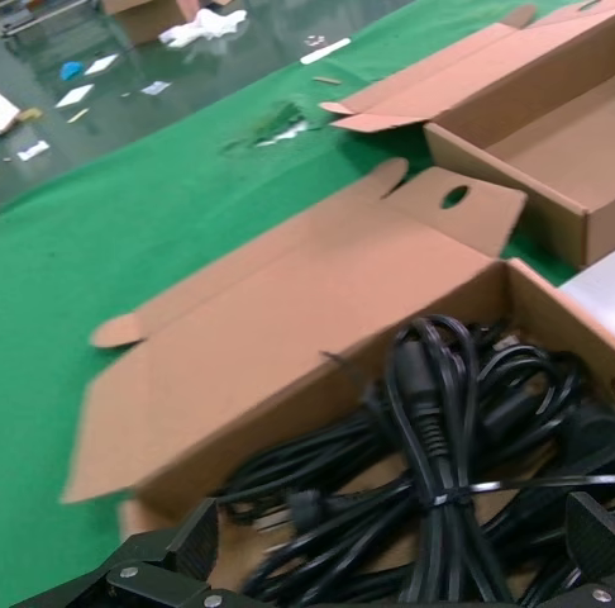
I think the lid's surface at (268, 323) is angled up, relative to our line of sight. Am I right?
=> yes
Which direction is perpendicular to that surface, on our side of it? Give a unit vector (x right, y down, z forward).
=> [-0.46, -0.75, -0.48]
